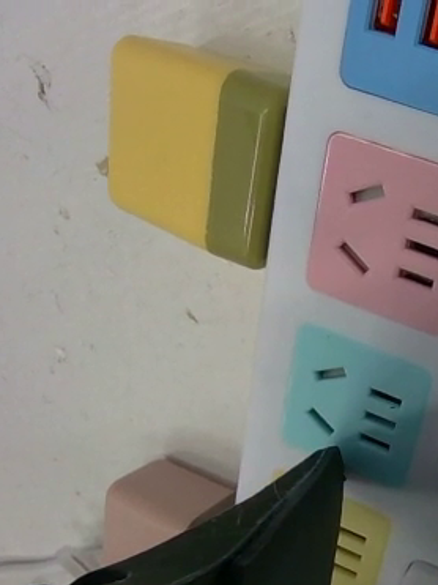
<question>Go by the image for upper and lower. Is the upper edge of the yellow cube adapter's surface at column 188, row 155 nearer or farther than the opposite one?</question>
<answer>nearer</answer>
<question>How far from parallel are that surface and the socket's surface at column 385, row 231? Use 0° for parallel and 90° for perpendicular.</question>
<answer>4 degrees</answer>
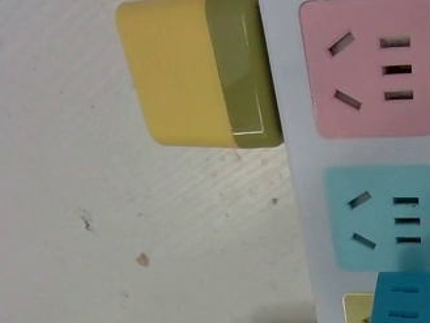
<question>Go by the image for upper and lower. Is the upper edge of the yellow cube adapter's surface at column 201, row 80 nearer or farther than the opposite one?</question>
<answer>nearer</answer>
